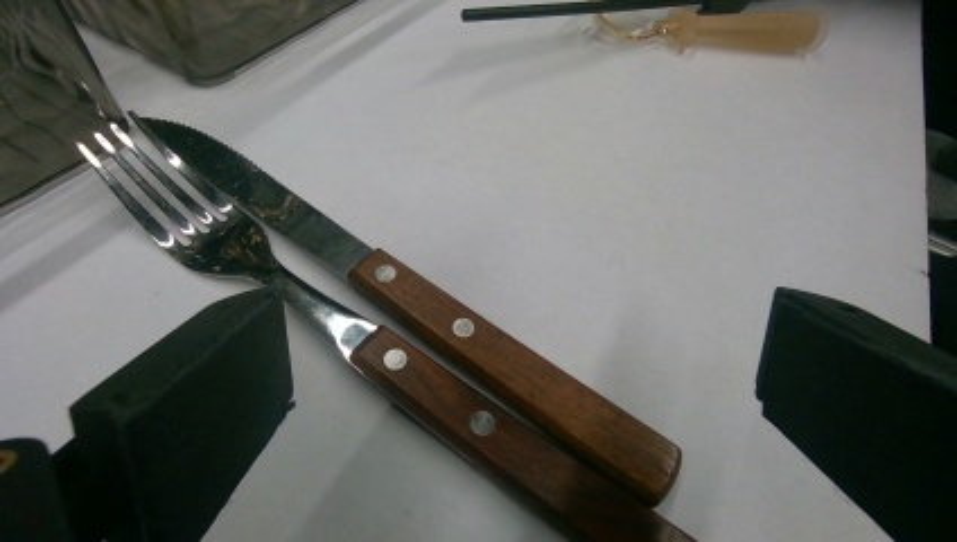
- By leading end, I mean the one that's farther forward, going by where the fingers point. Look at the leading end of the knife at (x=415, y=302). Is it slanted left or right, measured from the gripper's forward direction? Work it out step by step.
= Ends: left (x=138, y=106); right (x=672, y=483)
Axis, right to left (right, down, forward): (-0.79, -0.51, 0.34)
Fingers: (0.00, -0.32, 0.95)
Result: Left.
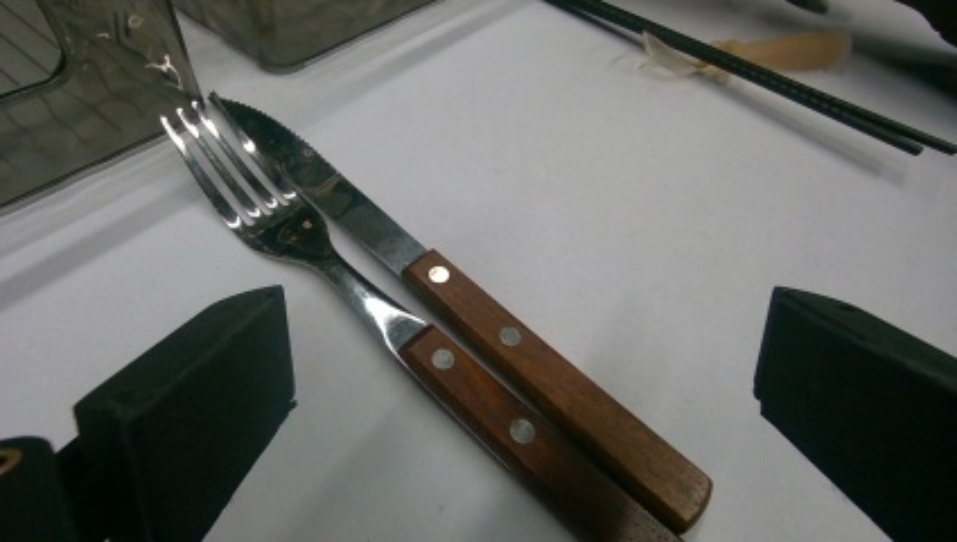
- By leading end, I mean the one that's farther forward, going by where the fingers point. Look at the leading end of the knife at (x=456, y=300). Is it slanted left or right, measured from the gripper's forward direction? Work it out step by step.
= Ends: left (x=216, y=90); right (x=701, y=514)
Axis, right to left (right, down, forward): (-0.72, -0.59, 0.36)
Fingers: (0.00, -0.32, 0.95)
Result: Left.
